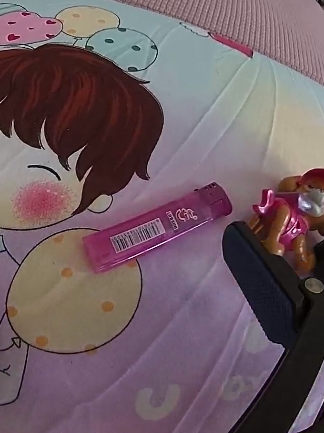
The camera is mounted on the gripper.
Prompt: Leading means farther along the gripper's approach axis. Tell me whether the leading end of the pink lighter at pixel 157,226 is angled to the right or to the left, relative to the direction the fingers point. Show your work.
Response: Ends: right 226,192; left 87,257
Axis, left to right (right, down, forward): (0.85, -0.39, 0.36)
Fingers: (-0.20, -0.50, 0.84)
Result: Right

